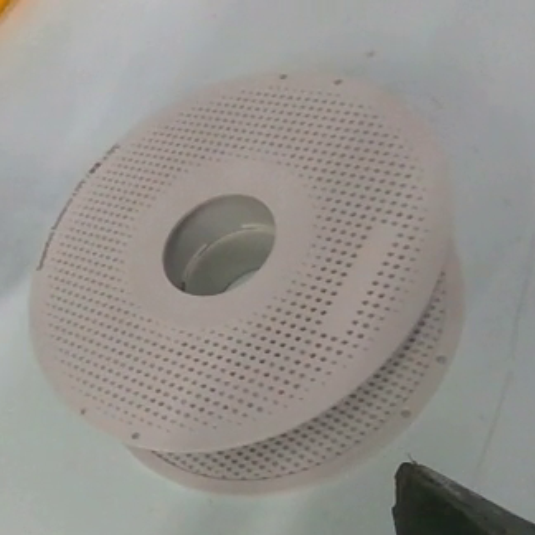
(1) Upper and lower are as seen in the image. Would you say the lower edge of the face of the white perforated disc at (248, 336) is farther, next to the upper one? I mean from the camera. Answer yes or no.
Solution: no
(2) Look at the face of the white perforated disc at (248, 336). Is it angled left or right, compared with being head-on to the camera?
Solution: left
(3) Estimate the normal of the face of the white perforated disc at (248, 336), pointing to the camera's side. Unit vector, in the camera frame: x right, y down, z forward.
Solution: x=-0.33, y=-0.55, z=-0.77
